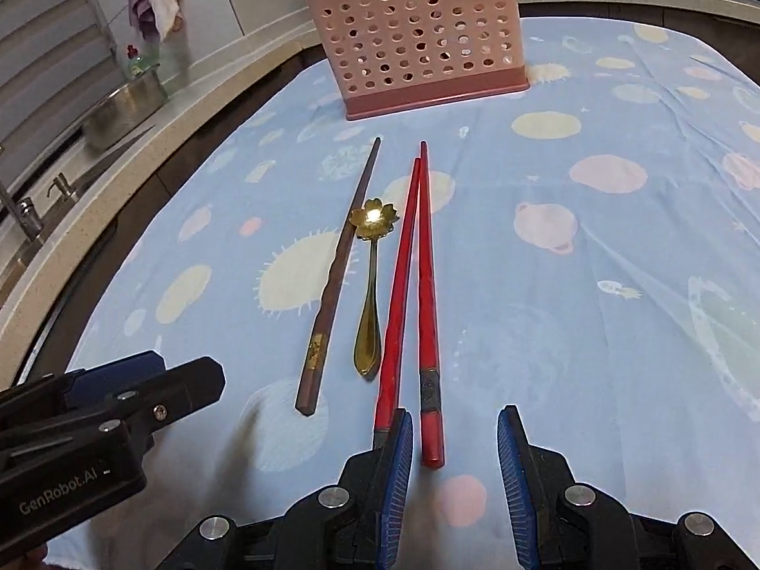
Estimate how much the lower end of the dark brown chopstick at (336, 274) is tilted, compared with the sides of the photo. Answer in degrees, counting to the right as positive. -15
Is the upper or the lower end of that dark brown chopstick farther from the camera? Upper
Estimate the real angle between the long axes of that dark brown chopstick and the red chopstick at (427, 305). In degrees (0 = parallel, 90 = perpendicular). 4°
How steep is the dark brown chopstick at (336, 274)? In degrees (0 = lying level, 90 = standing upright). 1°
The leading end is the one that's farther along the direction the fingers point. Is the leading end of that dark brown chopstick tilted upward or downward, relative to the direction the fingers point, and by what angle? Up by 37°
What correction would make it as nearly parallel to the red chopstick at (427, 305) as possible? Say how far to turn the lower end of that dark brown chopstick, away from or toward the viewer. Turn it toward the viewer by 2°
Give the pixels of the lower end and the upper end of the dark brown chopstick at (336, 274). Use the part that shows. (303, 415) and (379, 137)
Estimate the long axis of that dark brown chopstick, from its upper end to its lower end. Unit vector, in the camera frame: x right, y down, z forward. [-0.12, 0.73, -0.67]
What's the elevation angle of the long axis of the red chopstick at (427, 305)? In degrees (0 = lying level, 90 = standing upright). 0°
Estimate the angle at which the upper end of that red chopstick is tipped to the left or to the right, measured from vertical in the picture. Left by 2°
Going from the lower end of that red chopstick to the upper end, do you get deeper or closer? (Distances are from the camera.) Deeper
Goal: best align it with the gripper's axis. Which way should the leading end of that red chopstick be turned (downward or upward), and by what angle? Turn it down by 37°
